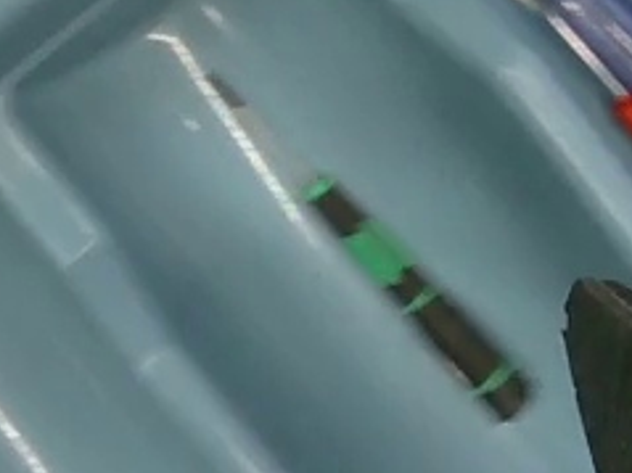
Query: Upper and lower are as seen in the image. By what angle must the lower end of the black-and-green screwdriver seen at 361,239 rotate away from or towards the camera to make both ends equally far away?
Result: turn it 6 degrees towards the camera
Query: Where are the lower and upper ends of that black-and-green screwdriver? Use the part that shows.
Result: 525,405 and 204,80
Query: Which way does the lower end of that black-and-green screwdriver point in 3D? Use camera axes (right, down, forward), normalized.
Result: (0.70, 0.71, 0.07)
